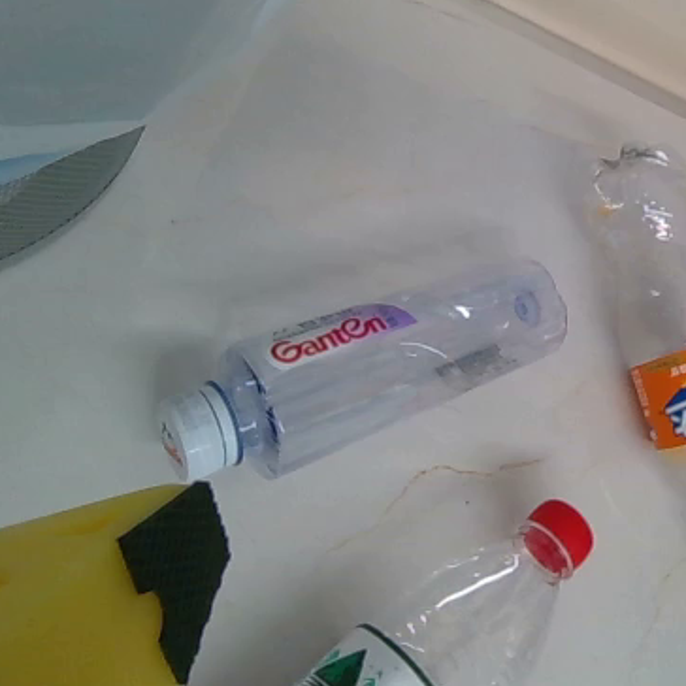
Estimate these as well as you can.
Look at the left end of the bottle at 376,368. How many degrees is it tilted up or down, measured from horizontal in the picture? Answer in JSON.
{"direction": "down", "degrees": 22}
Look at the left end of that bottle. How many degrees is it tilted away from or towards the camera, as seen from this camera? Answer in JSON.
{"direction": "towards", "degrees": 28}
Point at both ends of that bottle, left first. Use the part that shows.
165,451 and 558,295
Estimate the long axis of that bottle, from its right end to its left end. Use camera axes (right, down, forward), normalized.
x=-0.86, y=0.31, z=-0.41
